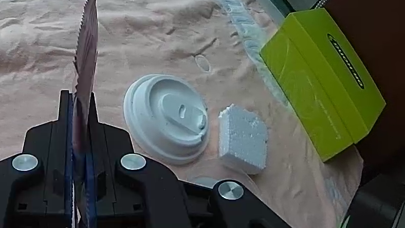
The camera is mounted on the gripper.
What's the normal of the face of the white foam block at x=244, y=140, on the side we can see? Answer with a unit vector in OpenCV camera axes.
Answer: (0.61, -0.43, -0.66)
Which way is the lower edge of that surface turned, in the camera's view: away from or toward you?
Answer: toward
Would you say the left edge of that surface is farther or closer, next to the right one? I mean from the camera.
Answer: closer
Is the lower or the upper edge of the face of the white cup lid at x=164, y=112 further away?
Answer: upper
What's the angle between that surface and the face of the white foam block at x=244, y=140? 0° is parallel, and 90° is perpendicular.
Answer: 6°
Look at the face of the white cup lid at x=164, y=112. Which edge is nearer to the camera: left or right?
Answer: left
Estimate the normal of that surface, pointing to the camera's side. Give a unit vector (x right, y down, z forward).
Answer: (0.55, -0.51, -0.66)
